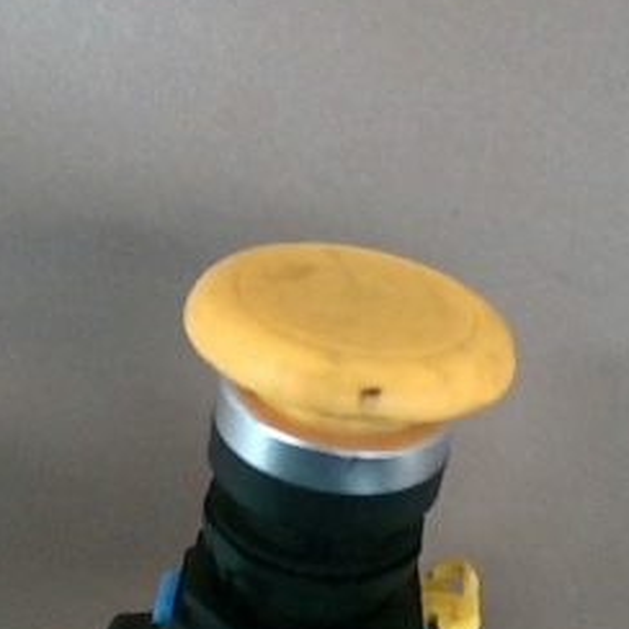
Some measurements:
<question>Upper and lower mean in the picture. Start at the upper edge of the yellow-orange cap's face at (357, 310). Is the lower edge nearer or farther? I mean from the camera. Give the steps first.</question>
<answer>Normal (right, down, forward): [0.11, -0.86, -0.49]
Result: Nearer</answer>
